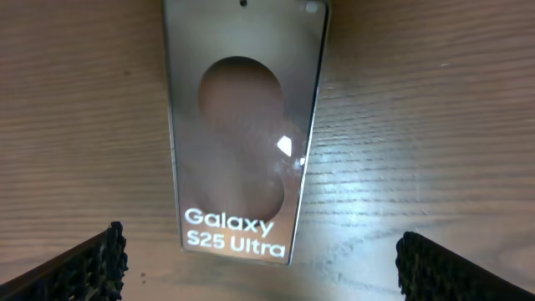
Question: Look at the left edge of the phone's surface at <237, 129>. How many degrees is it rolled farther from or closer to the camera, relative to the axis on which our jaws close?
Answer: 5° farther

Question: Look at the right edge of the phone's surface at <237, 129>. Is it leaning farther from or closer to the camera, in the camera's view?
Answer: closer

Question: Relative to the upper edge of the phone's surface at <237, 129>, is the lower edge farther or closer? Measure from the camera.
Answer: farther

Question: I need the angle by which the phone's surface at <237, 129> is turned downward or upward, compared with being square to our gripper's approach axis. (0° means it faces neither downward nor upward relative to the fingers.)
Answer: 1° up

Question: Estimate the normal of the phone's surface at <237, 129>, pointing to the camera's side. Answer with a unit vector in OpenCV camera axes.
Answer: (-0.09, 0.42, -0.90)

